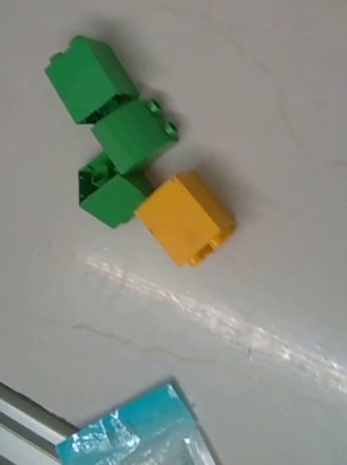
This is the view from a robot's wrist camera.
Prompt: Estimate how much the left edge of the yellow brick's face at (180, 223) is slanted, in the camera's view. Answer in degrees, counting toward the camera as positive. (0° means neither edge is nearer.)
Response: -18

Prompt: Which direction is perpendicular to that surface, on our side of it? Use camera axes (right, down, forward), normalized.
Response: (-0.32, 0.18, -0.93)

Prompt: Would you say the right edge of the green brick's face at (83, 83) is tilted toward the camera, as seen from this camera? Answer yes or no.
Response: yes

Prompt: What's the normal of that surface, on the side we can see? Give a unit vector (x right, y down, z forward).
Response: (-0.34, 0.18, -0.92)

